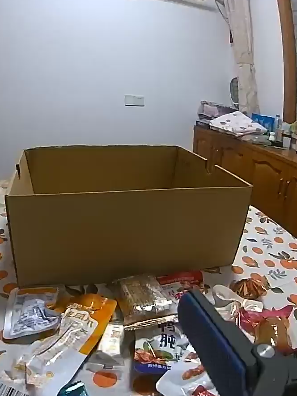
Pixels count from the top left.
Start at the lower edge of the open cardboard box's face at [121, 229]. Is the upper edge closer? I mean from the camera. Yes
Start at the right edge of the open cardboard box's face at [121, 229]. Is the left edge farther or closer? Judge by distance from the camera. Closer
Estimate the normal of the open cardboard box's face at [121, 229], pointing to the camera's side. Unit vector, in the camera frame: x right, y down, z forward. [0.34, 0.41, -0.85]
